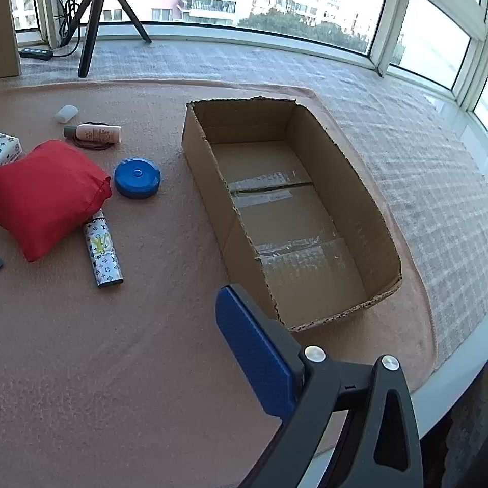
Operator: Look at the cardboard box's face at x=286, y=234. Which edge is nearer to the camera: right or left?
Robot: the left edge
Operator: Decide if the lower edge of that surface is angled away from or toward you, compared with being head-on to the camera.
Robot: toward me
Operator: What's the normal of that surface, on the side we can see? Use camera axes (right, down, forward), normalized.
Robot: x=0.33, y=-0.50, z=-0.80
